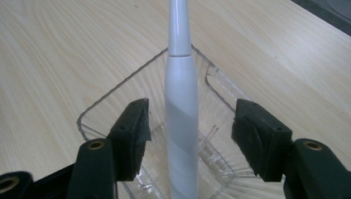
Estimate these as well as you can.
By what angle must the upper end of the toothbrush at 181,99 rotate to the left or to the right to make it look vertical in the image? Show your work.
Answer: Ends: upper 178,0; lower 183,198
Result: turn it 1° to the right
